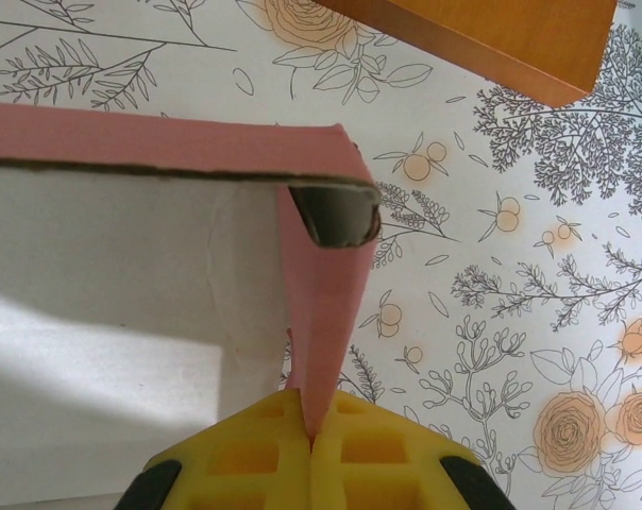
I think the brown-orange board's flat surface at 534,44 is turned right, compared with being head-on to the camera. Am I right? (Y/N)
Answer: Y
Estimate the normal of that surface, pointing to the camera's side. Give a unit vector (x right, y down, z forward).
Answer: x=0.25, y=0.05, z=-0.97
